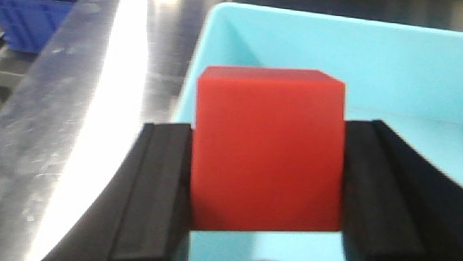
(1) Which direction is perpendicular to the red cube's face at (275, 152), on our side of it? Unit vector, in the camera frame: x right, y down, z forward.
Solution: [0.04, 0.34, -0.94]
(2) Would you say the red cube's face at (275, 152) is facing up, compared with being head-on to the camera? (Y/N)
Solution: N
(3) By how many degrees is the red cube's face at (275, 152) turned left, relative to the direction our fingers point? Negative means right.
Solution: -5
